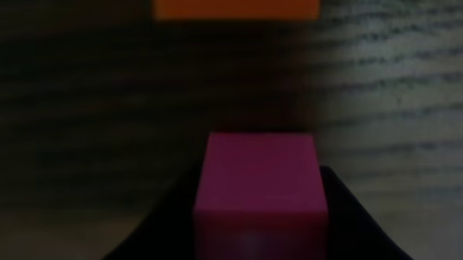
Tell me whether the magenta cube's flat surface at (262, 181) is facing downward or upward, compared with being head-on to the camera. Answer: Up
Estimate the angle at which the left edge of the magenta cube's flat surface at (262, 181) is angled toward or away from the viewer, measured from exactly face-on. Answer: 5° toward
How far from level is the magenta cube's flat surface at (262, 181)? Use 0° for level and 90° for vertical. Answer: 87°
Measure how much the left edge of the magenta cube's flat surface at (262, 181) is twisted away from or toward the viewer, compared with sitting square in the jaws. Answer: 3° toward
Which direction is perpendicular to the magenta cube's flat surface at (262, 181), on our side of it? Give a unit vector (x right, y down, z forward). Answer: [0.01, -0.82, -0.57]
